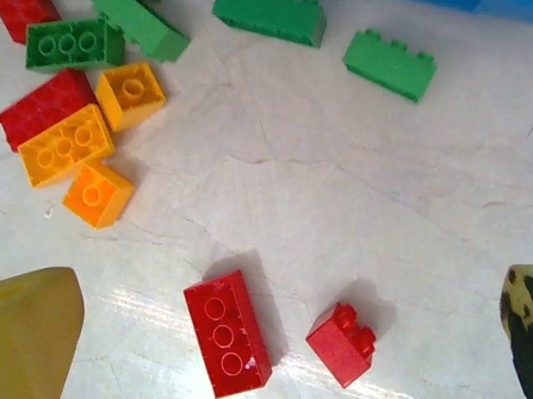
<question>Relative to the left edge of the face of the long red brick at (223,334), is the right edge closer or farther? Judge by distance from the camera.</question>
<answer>closer</answer>
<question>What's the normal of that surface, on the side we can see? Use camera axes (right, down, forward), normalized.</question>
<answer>[-0.21, 0.04, -0.98]</answer>
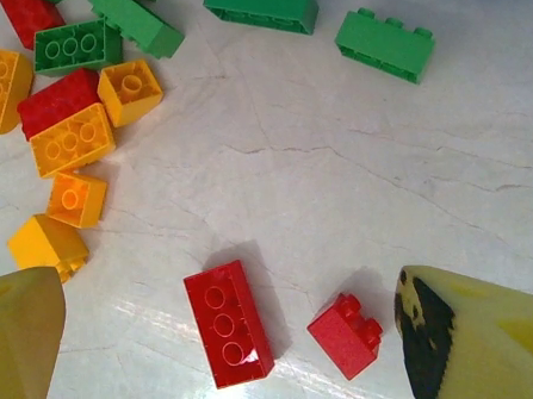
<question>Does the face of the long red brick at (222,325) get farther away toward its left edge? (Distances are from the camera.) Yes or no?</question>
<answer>yes</answer>
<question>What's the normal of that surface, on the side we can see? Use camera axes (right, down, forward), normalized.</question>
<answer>[-0.21, 0.00, -0.98]</answer>
